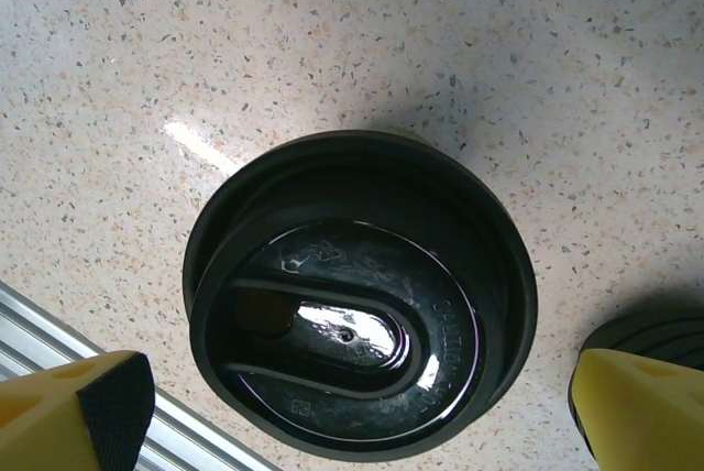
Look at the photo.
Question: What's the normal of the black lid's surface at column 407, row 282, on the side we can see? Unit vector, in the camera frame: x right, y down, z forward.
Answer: (-0.15, 0.39, -0.91)

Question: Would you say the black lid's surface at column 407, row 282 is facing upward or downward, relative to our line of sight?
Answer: Downward

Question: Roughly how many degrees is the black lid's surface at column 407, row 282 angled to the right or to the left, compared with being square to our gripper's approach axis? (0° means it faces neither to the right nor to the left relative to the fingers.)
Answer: 8° to the left

